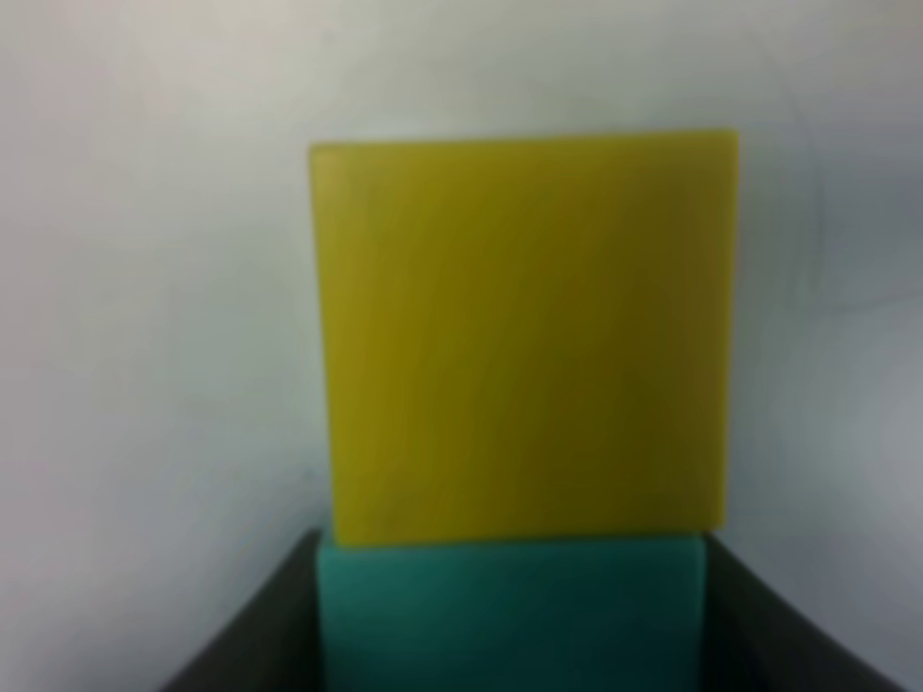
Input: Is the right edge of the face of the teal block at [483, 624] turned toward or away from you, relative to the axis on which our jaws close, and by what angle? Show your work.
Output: Normal (right, down, forward): [0.00, 0.19, -0.98]
Line between the fingertips: [1.00, 0.01, 0.03]
Result: Toward me by 2°.
